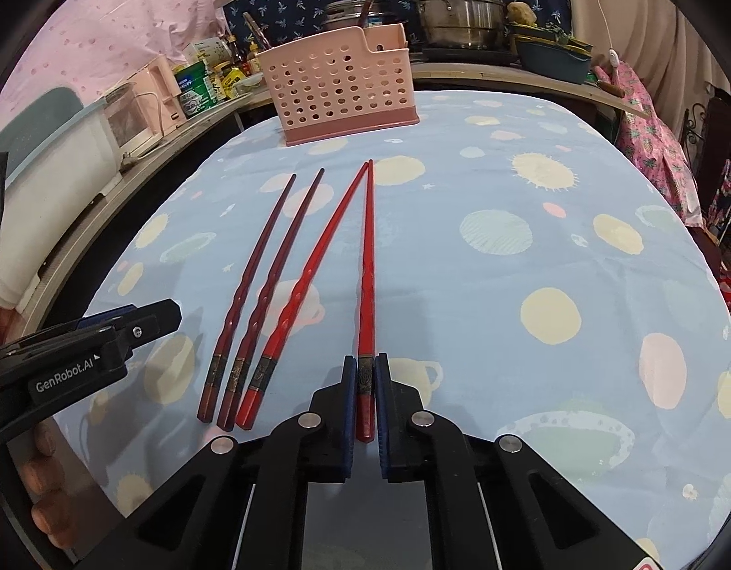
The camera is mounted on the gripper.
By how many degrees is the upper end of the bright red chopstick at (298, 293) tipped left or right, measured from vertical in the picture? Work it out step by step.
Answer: Ends: upper (366, 162); lower (242, 428)
Result: 25 degrees right.
